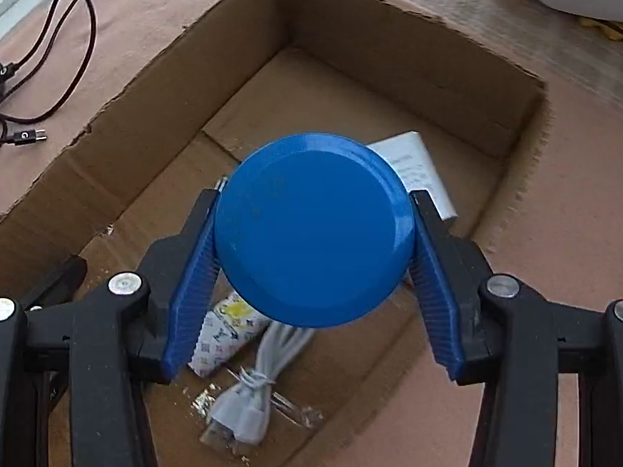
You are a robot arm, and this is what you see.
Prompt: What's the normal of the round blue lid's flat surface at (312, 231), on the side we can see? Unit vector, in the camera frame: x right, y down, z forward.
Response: x=-0.01, y=-0.06, z=-1.00

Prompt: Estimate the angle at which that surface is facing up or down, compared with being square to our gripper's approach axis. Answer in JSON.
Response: {"direction": "up", "degrees": 37}

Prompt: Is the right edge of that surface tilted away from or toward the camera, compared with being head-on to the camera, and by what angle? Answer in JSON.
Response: {"direction": "none", "degrees": 0}

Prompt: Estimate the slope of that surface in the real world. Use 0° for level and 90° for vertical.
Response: 15 degrees

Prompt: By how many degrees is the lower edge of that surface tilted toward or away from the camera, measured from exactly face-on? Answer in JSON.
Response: {"direction": "toward", "degrees": 4}

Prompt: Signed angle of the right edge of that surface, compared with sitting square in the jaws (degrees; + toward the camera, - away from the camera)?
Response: 1

